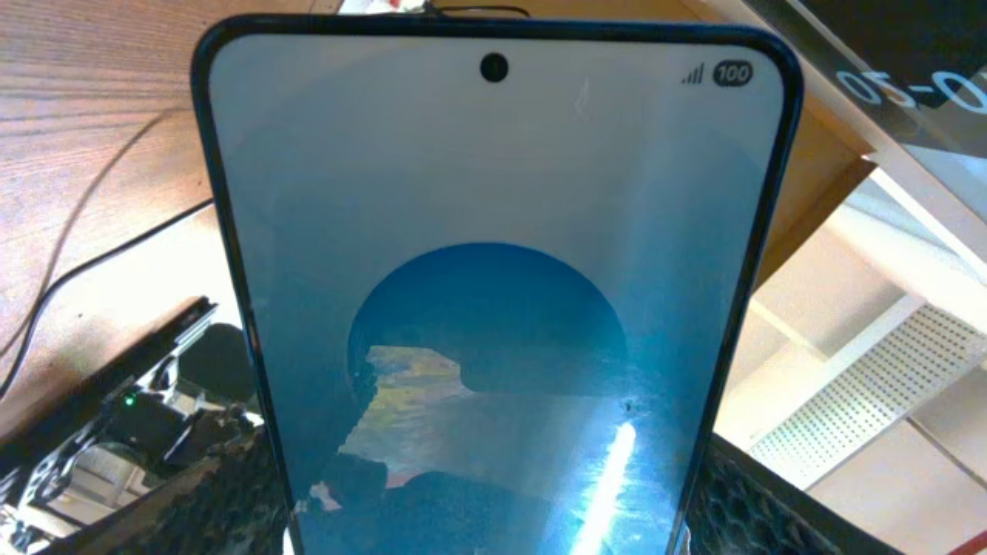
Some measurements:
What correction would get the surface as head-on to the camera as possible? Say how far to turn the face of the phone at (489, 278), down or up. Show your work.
Normal (right, down, forward): (-0.02, 0.39, -0.92)
Result: Turn it 23° up
